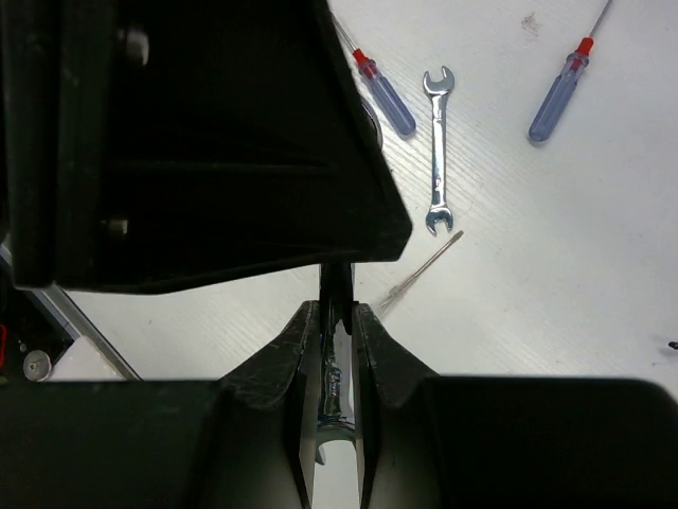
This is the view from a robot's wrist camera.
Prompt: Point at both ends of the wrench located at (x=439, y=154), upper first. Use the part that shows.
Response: (x=438, y=66) and (x=439, y=235)

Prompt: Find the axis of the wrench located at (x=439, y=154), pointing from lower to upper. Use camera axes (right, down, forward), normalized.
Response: [0.02, -1.00, 0.09]

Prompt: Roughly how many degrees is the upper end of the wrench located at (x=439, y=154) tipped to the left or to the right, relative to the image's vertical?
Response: 0 deg

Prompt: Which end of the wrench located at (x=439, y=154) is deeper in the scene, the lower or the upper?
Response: Upper

